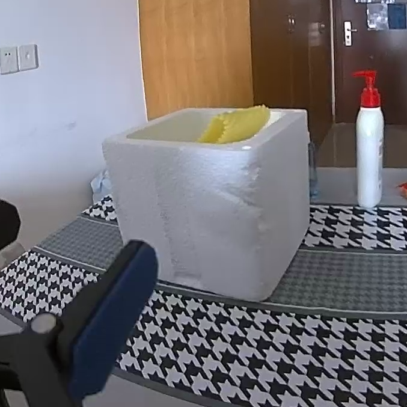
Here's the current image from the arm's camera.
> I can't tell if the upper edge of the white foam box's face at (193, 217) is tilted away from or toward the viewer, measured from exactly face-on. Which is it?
toward
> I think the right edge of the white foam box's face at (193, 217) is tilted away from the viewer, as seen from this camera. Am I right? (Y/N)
N
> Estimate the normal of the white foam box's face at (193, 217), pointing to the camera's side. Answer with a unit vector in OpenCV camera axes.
x=-0.49, y=0.42, z=-0.77
